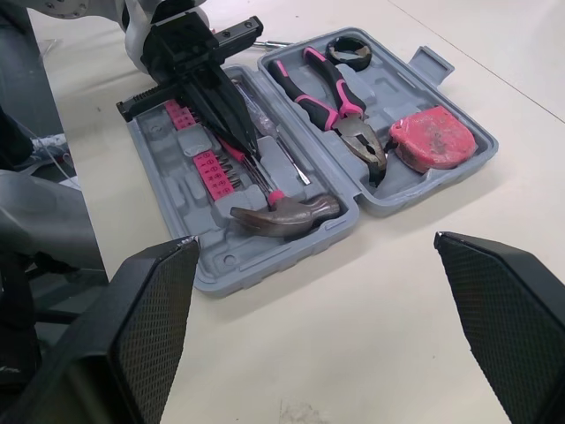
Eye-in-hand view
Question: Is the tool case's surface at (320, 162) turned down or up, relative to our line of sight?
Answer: Up.

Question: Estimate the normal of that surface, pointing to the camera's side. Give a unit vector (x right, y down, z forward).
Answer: (-0.05, -0.56, -0.83)

